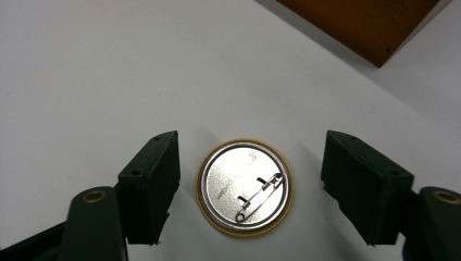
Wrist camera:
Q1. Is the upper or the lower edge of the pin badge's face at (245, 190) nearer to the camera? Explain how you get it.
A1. Normal (right, down, forward): (-0.05, -0.40, -0.92)
Result: Lower

